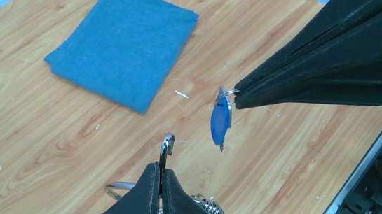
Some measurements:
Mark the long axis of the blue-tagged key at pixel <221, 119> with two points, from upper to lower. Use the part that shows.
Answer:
<226, 87> and <217, 150>
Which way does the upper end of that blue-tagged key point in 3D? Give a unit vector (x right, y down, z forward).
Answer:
[0.10, -0.98, -0.18]
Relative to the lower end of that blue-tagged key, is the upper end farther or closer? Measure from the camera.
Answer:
Closer.
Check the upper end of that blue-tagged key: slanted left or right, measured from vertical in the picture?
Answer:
Right.
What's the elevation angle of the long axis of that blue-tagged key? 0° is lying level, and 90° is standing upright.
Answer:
40°.
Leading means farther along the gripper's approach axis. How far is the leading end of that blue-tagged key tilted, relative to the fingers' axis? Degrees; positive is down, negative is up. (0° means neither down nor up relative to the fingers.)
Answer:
-57
